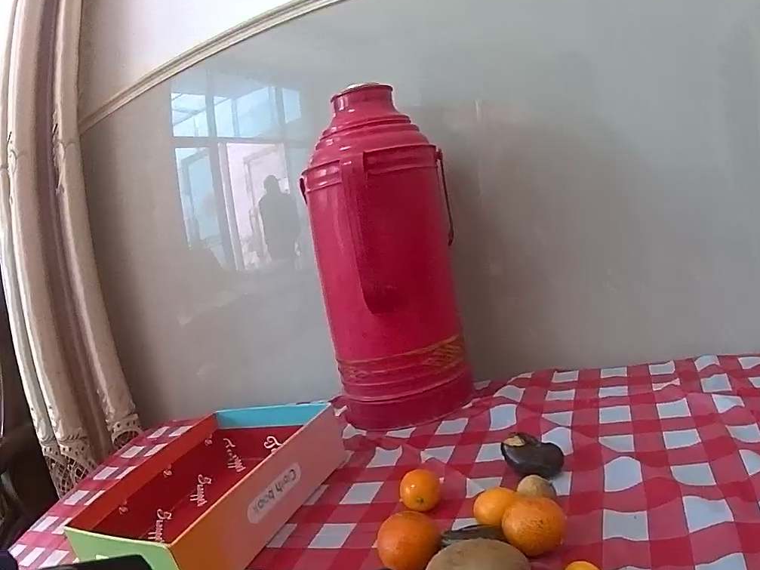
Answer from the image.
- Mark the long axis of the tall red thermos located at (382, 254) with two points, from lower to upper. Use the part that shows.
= (413, 425) and (363, 83)
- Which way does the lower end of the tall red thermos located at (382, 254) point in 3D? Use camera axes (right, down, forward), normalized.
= x=0.18, y=0.98, z=0.10
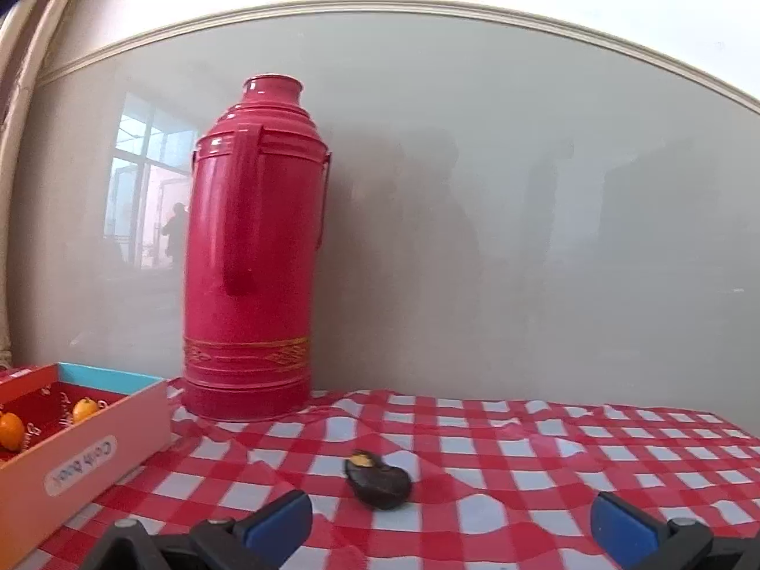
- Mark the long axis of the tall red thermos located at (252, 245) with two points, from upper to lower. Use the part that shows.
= (278, 74) and (249, 420)
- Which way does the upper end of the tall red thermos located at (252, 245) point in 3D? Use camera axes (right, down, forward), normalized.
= x=0.09, y=-0.99, z=-0.07
